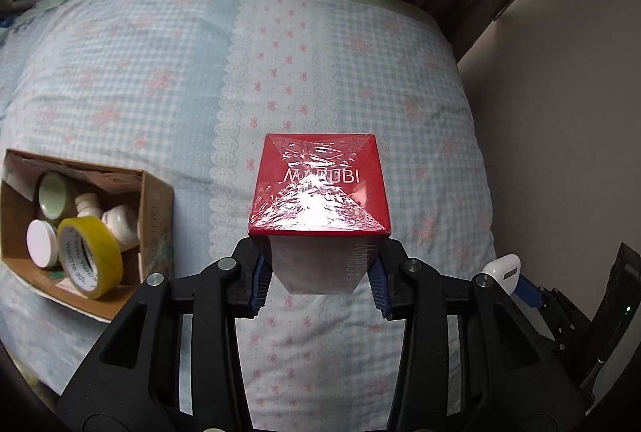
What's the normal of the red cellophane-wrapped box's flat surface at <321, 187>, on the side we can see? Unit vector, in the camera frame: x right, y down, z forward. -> [-0.02, -0.40, -0.92]
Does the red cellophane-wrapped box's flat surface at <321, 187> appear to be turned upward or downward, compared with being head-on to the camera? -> upward
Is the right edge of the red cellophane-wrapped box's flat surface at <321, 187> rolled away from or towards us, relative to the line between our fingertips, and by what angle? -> 2 degrees towards us
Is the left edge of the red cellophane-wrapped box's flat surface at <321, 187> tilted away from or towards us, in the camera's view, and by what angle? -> 1 degree away from us
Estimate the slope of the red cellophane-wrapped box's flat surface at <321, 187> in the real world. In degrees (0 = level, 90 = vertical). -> 26 degrees
